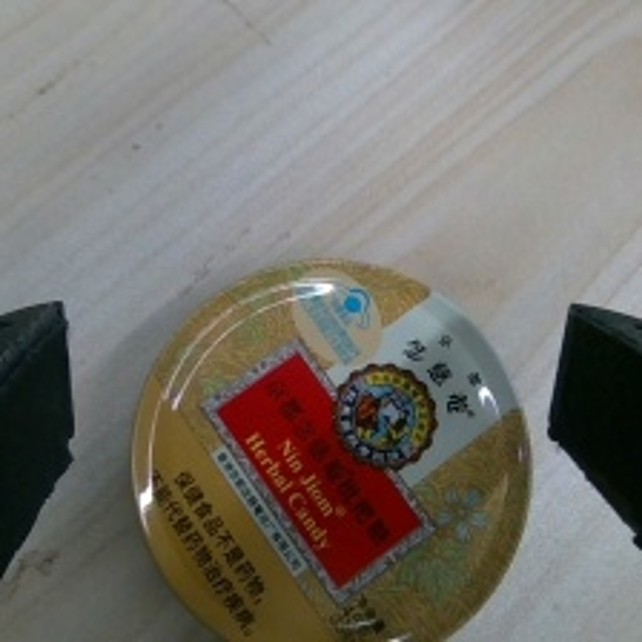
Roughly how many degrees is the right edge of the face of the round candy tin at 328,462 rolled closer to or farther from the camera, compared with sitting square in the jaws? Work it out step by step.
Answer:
Normal (right, down, forward): (0.13, -0.16, -0.98)
Line between the fingertips: (0.99, 0.00, 0.10)
Result: 2° farther
